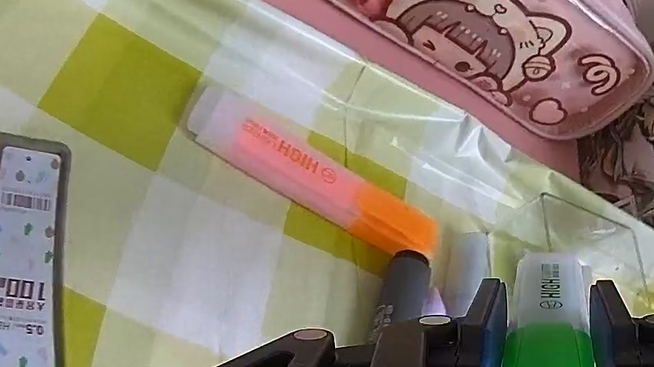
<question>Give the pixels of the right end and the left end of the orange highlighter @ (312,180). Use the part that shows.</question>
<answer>(432,254) and (196,101)</answer>
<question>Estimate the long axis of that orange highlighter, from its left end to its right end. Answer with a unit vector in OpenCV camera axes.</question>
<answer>(0.83, 0.52, 0.20)</answer>
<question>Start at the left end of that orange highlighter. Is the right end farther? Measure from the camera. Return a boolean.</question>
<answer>True</answer>
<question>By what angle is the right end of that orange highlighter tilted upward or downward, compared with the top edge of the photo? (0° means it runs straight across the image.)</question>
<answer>Down by 33°</answer>
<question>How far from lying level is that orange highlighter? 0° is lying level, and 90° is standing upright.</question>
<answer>1°</answer>
